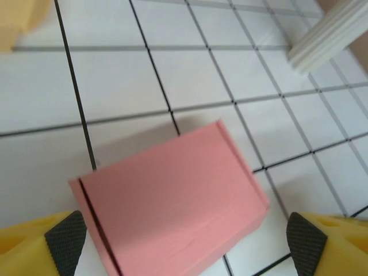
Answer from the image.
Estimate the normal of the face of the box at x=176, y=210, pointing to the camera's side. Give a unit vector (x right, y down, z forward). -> x=0.34, y=-0.41, z=-0.84
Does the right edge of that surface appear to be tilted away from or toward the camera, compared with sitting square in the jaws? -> away
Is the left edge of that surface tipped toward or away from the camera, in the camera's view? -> toward
